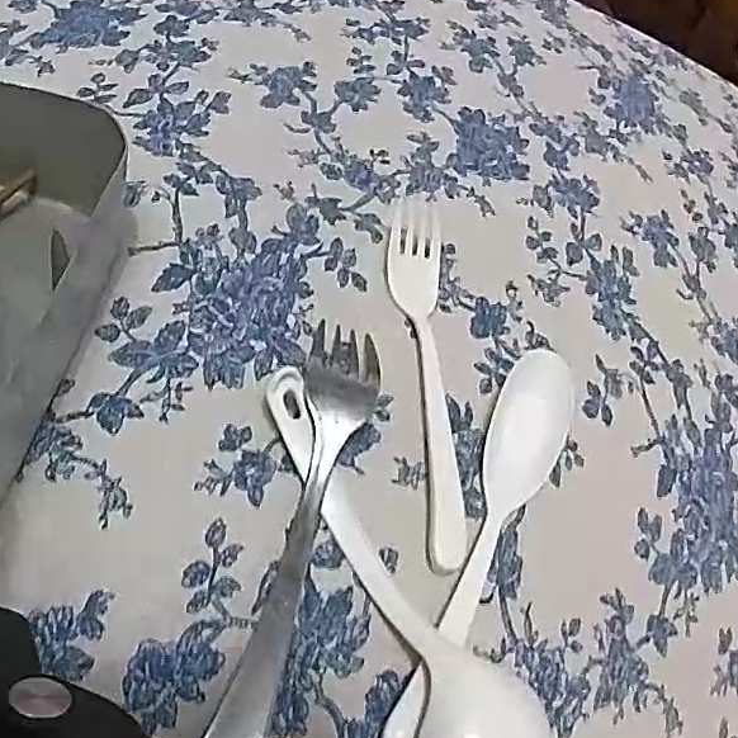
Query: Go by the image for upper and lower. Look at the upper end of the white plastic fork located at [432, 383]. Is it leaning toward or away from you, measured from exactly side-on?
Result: away
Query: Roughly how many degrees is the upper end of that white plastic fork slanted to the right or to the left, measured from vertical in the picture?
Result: left by 8 degrees
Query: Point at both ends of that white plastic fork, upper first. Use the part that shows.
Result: [395, 197] and [448, 572]
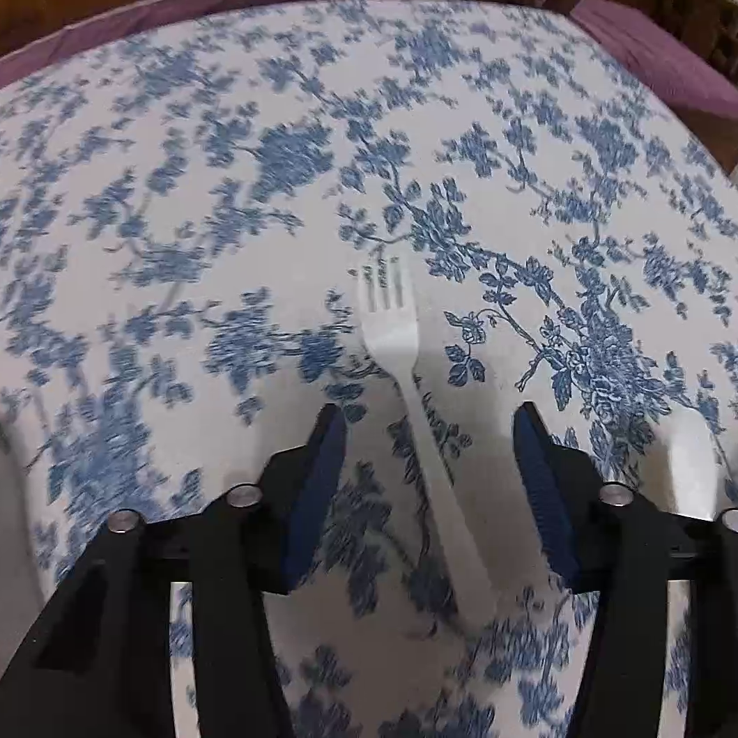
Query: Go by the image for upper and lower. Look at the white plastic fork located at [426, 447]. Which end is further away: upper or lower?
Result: upper
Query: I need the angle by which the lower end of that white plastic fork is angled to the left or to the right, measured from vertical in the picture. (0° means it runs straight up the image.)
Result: right by 17 degrees
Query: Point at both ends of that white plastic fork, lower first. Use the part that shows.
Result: [484, 629] and [372, 260]
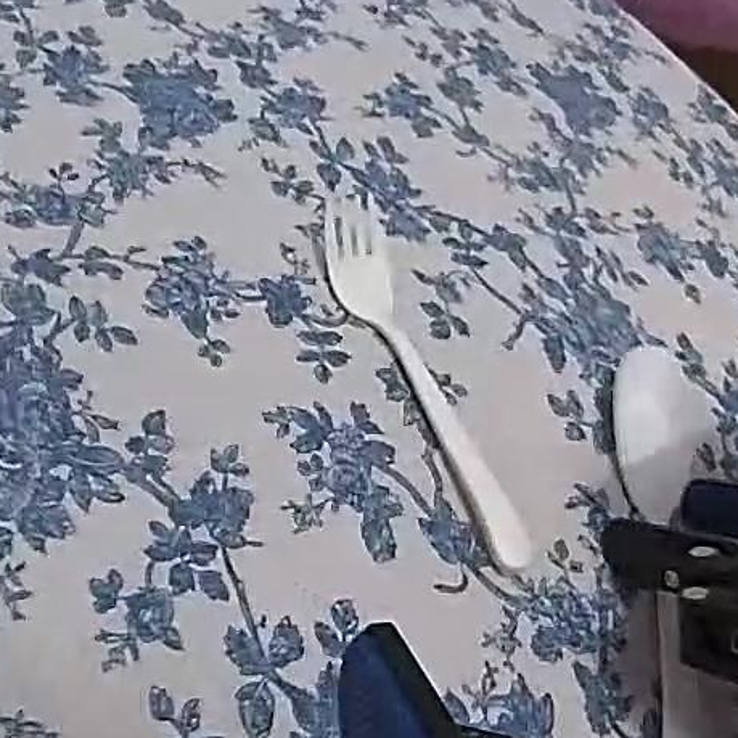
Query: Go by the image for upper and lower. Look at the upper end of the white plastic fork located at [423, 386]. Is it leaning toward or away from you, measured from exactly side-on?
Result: away
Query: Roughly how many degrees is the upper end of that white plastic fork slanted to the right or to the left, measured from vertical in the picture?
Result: left by 30 degrees
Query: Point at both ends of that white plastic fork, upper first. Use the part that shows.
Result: [315, 205] and [523, 571]
